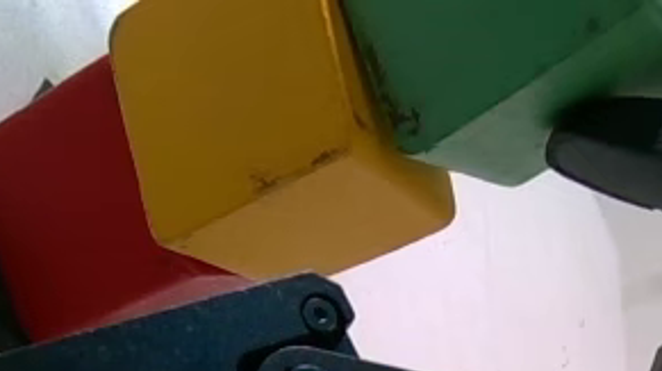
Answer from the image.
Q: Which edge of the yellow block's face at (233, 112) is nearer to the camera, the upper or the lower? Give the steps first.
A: Normal (right, down, forward): (-0.45, -0.28, -0.85)
Result: Lower
